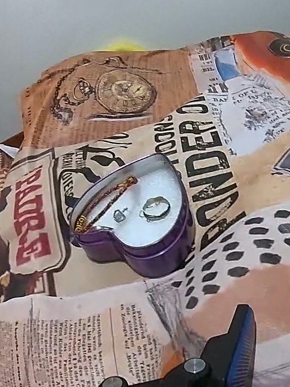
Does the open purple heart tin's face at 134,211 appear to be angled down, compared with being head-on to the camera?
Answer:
No.
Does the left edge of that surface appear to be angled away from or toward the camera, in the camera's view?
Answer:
Away.
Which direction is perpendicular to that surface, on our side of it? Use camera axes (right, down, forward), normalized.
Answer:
[-0.28, -0.72, -0.63]
